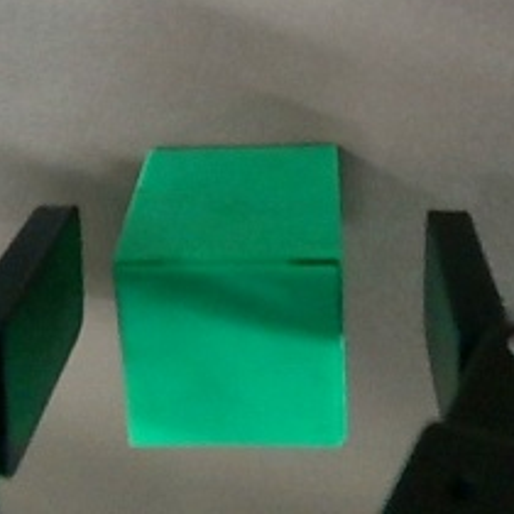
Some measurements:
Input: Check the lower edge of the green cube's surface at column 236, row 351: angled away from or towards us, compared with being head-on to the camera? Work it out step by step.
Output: Normal (right, down, forward): [-0.07, 0.51, -0.86]
Result: Away from us
